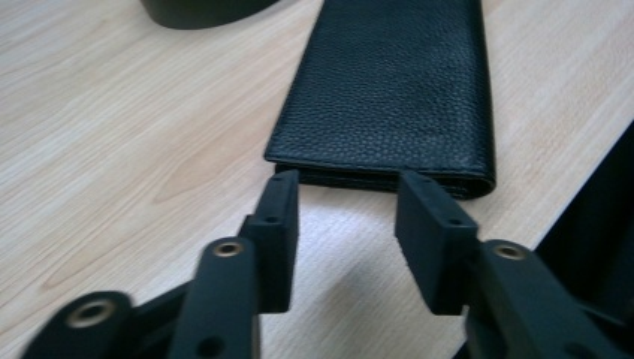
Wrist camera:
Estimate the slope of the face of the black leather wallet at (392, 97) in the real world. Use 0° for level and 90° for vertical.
1 deg
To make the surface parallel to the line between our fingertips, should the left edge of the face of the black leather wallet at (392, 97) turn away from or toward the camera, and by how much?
turn it 11 deg toward the camera
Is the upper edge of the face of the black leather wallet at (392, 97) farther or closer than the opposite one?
farther
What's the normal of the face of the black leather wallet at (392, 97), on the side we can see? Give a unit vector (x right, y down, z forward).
x=-0.19, y=-0.56, z=-0.81
